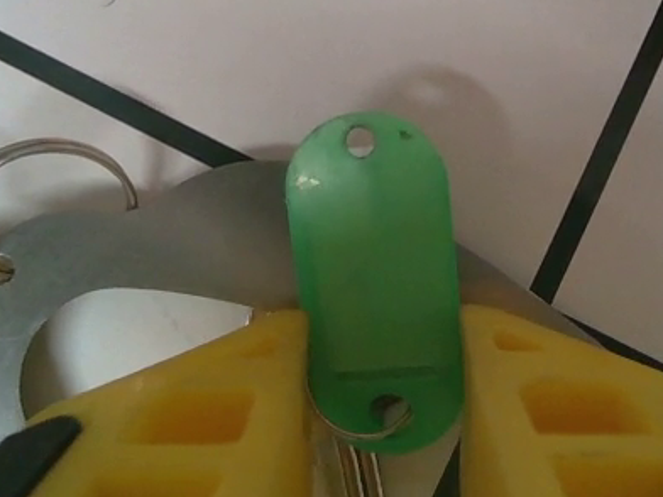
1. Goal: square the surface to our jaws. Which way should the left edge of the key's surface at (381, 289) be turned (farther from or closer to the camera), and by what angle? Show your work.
Normal (right, down, forward): x=-0.06, y=0.23, z=-0.97
Line between the fingertips: x=1.00, y=-0.01, z=-0.07
Result: 0 deg
